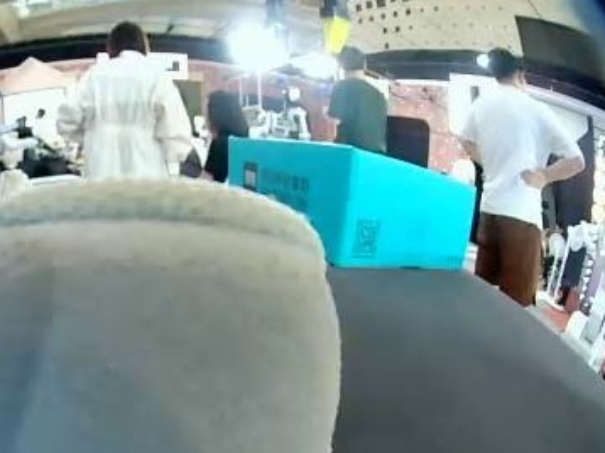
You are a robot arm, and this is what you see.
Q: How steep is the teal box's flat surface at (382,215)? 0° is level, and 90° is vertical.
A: 89°
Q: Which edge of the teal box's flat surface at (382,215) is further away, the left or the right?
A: right
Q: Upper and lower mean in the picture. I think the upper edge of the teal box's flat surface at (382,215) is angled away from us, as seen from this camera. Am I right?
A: no
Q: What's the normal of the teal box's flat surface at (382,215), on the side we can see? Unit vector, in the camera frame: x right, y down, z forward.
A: [0.52, 0.27, -0.81]
